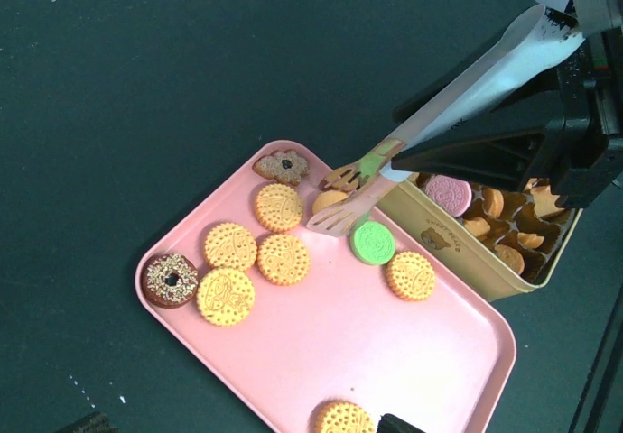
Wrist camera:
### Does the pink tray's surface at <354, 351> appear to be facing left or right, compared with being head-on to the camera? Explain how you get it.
Normal (right, down, forward): x=0.36, y=-0.39, z=-0.85
Result: right

